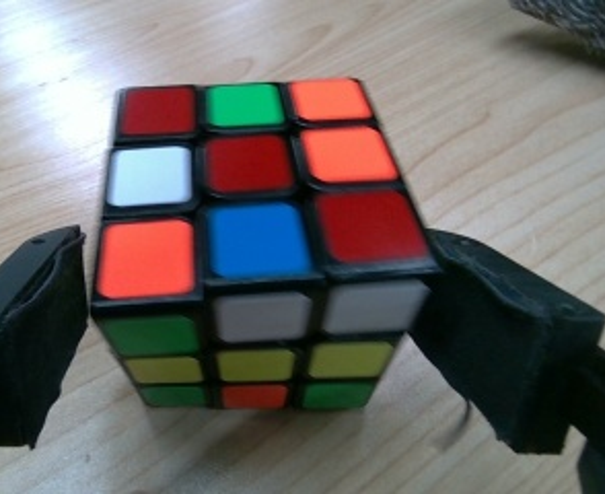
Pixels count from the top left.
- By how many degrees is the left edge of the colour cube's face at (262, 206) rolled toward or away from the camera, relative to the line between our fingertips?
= away from the camera by 5 deg
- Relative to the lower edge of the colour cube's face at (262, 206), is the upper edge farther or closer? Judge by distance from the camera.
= farther
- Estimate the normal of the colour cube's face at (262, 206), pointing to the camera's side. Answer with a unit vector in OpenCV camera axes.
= (0.09, -0.56, -0.82)
